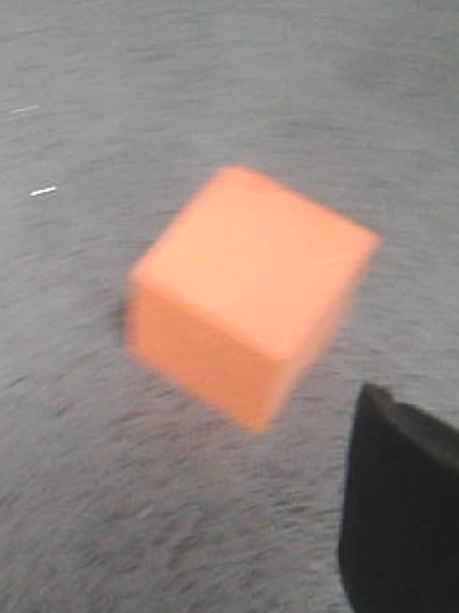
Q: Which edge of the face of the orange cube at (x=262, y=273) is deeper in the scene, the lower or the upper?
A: Upper
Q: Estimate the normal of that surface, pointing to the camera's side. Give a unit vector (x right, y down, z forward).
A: (0.07, -0.46, -0.88)
